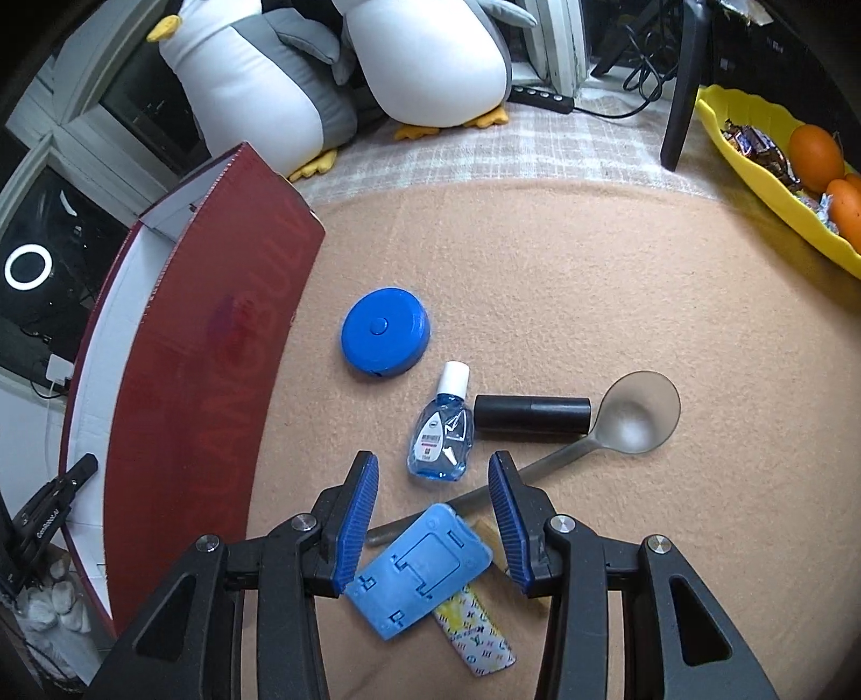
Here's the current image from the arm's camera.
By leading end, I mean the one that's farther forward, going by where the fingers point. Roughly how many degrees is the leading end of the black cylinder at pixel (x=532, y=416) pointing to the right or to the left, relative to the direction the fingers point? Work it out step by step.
Ends: left (x=473, y=412); right (x=591, y=418)
Axis, right to left (right, down, forward): (-0.95, -0.02, 0.31)
Fingers: (0.00, -0.19, 0.98)
Result: left by 72°

